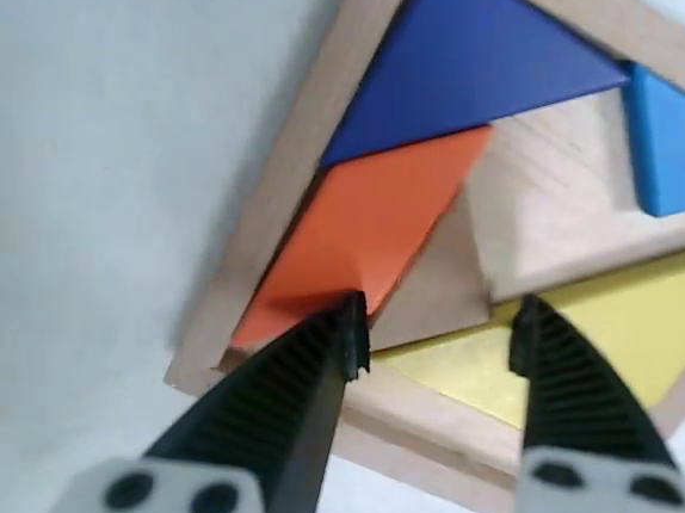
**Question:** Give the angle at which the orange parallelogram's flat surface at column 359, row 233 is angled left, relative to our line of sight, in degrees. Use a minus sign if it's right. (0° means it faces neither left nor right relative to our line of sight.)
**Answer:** -2

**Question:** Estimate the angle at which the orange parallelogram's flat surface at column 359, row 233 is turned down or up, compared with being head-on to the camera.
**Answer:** 22° down

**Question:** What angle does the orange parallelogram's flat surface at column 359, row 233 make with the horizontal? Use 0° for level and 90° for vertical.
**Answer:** 8°

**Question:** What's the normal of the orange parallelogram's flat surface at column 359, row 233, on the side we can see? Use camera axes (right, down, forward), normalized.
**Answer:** x=0.00, y=0.41, z=-0.91

